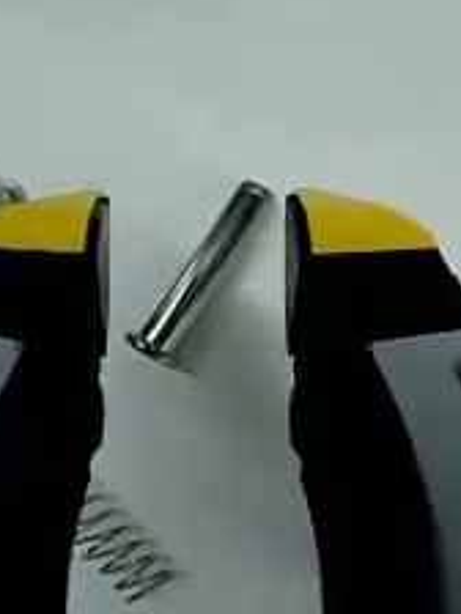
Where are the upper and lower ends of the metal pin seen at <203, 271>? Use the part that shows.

<256, 183> and <147, 357>

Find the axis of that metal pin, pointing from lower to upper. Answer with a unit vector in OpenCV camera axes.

[0.49, -0.87, 0.07]

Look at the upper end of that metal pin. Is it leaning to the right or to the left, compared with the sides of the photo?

To the right

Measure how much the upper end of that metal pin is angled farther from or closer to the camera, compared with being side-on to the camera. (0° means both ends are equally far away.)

Farther from the camera by 6 deg

